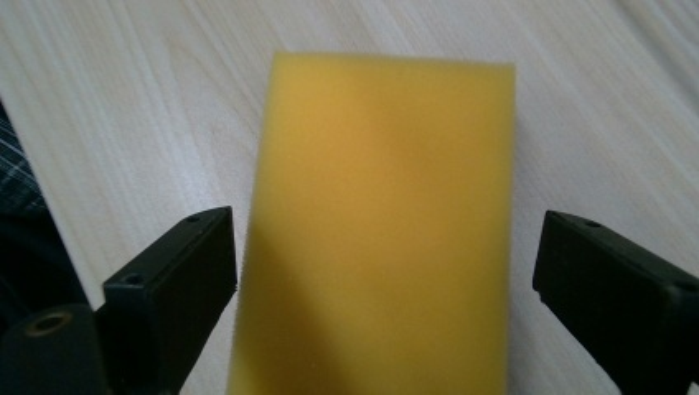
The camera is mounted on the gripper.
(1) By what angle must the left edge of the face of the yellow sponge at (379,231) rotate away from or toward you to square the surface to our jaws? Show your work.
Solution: Normal (right, down, forward): [-0.06, -0.14, -0.99]
Line between the fingertips: [1.00, 0.01, 0.01]
Result: Turn it toward me by 4°
